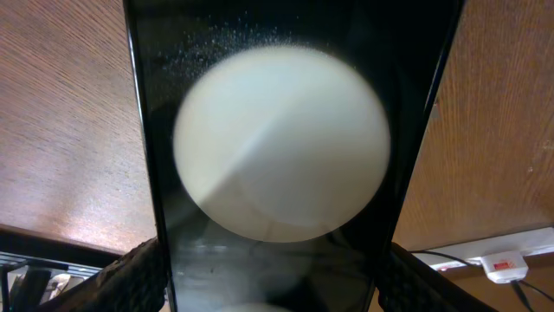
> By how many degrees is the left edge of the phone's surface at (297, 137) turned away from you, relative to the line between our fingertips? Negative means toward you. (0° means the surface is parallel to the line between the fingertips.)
-1
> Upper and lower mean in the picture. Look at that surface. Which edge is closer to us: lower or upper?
Upper.
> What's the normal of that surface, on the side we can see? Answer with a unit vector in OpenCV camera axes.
x=0.01, y=0.41, z=-0.91
